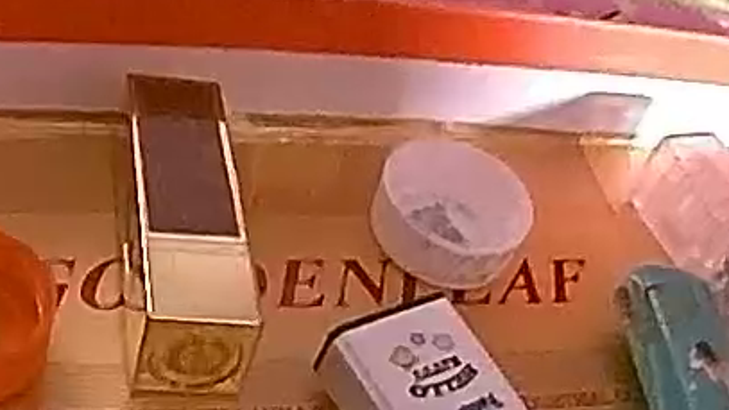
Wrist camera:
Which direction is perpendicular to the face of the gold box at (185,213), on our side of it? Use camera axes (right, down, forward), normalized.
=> x=0.29, y=-0.71, z=-0.64
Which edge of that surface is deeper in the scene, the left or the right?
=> Right.
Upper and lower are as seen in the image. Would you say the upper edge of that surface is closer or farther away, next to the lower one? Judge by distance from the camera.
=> Farther away.
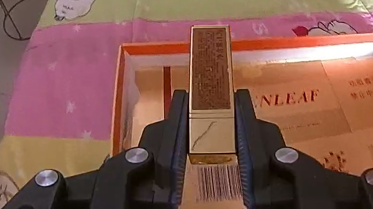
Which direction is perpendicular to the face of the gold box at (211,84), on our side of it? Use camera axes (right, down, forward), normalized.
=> x=-0.05, y=-0.39, z=-0.92
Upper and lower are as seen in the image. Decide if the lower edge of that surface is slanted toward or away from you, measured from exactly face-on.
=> Toward.
